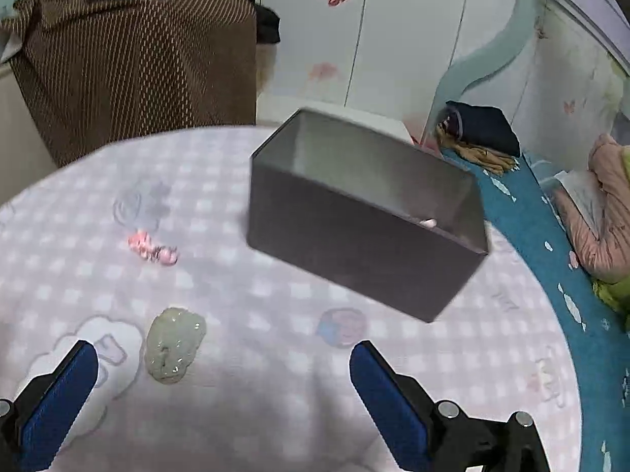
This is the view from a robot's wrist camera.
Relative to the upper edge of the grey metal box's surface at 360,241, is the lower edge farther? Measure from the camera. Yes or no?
yes
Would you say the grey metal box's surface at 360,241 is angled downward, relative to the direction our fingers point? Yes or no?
yes
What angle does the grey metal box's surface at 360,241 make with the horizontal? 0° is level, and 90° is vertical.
89°
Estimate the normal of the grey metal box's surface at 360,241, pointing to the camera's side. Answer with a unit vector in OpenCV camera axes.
x=-0.31, y=0.62, z=-0.72
